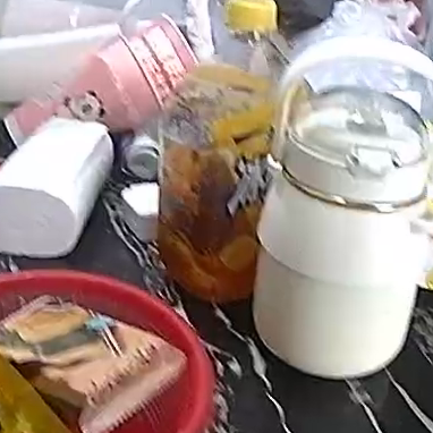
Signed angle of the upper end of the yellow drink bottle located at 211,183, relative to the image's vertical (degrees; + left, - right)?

-7

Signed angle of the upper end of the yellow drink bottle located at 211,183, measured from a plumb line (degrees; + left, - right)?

-3

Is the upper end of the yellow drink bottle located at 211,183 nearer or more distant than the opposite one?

Nearer.

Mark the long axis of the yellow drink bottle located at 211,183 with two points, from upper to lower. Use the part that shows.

226,64 and 198,302

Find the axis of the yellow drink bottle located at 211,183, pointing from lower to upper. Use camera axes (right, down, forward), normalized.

x=0.11, y=-0.89, z=-0.44

